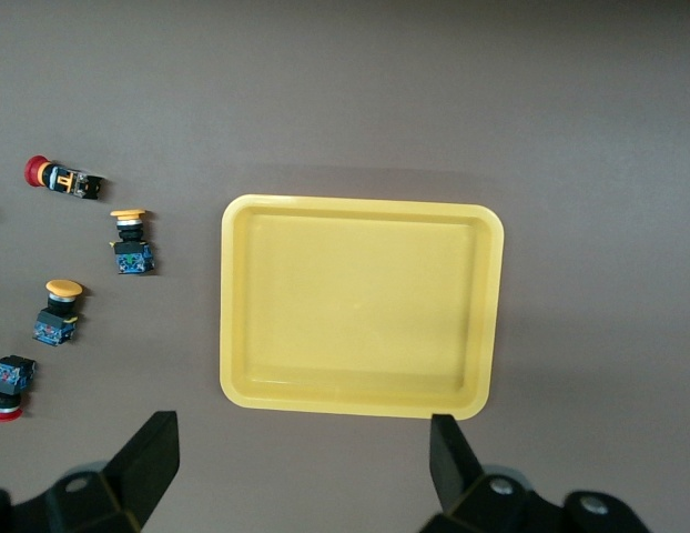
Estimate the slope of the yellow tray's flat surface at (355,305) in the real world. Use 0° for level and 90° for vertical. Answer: 1 degree
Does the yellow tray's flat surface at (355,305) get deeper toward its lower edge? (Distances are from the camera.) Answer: yes
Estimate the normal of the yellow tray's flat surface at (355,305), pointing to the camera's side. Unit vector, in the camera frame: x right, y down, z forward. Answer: x=-0.02, y=0.13, z=-0.99
